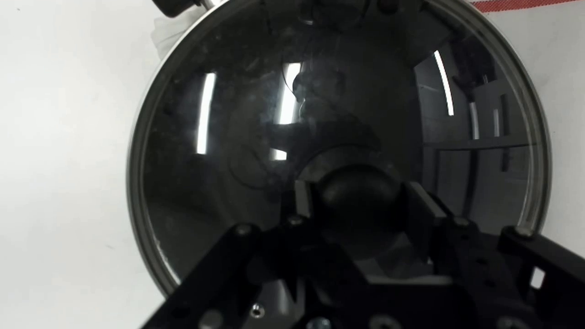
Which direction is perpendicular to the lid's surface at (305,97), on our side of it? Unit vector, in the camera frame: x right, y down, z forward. [-0.02, 0.16, -0.99]
